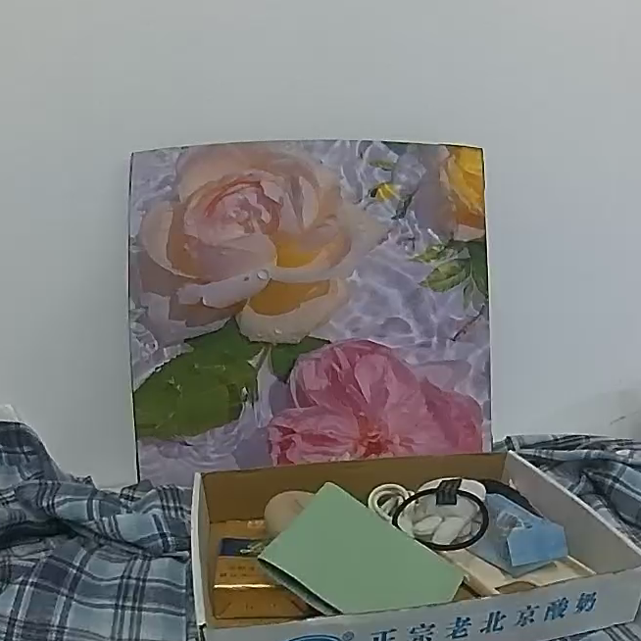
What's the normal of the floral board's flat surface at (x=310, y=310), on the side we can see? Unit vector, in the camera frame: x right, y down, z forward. (0.09, -0.10, -0.99)
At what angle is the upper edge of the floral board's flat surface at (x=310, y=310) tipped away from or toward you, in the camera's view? 7 degrees away.
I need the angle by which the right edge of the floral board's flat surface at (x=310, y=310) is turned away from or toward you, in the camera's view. 4 degrees away.
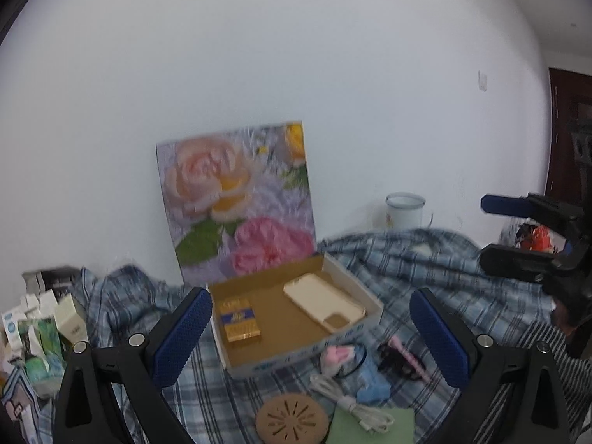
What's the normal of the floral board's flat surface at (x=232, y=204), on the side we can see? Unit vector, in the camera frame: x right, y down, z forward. (0.29, 0.15, -0.95)
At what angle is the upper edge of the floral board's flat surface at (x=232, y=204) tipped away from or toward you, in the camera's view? 5 degrees toward.
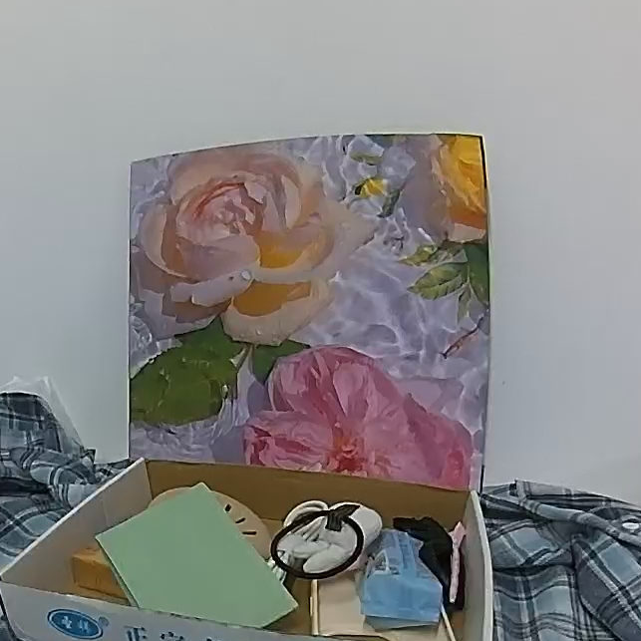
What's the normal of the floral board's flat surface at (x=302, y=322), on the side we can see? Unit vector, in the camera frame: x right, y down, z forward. (-0.26, -0.12, -0.96)
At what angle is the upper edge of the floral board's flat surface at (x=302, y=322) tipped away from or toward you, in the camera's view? 7 degrees away.
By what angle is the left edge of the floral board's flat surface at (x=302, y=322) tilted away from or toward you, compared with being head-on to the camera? 17 degrees away.
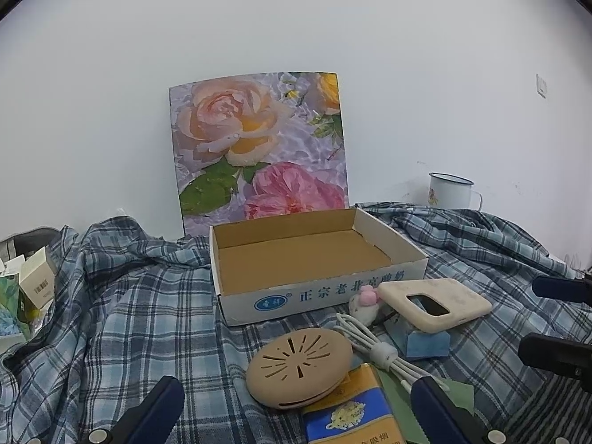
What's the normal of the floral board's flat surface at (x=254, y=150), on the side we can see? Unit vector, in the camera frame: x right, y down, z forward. (0.20, 0.11, -0.97)
